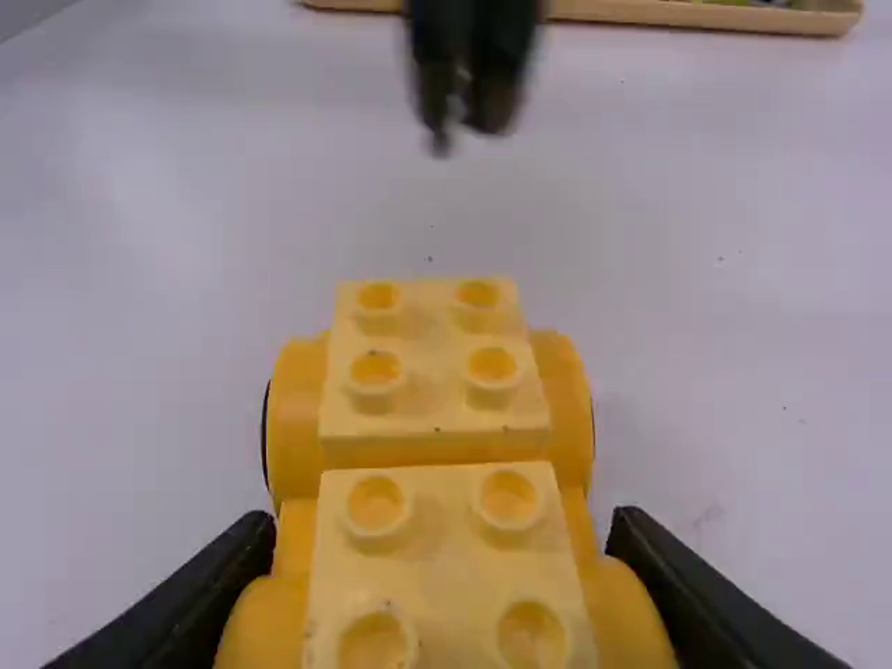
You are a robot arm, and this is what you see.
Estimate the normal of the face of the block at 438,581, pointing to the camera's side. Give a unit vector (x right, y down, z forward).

x=0.01, y=-0.70, z=-0.71

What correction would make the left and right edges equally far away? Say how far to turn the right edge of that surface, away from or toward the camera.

0°

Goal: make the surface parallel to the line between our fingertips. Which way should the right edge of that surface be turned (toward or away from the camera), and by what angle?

turn it toward the camera by 2°

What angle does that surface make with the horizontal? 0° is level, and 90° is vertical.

2°

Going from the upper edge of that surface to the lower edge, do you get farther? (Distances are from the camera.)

nope

